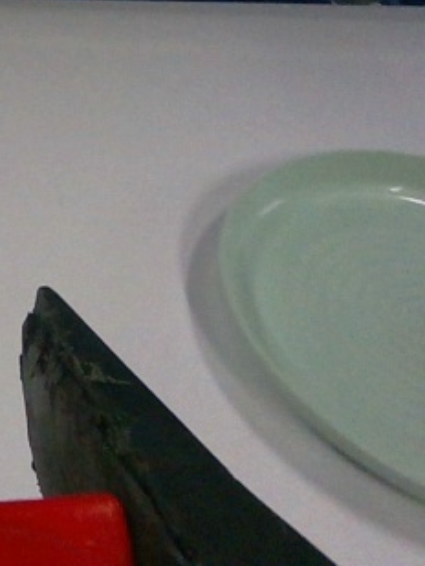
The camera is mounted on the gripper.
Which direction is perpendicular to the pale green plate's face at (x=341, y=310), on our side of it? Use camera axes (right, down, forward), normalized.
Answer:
(0.24, -0.64, -0.73)
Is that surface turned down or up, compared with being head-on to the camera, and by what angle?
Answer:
Up by 42°.
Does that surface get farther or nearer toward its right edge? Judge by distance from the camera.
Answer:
Farther.
